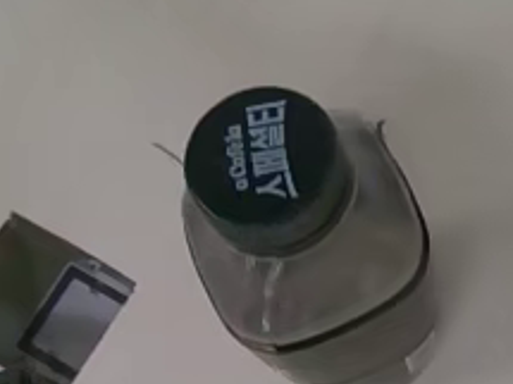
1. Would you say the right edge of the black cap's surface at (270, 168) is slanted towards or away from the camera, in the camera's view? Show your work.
Normal (right, down, forward): (-0.24, -0.38, -0.89)
Result: Towards.
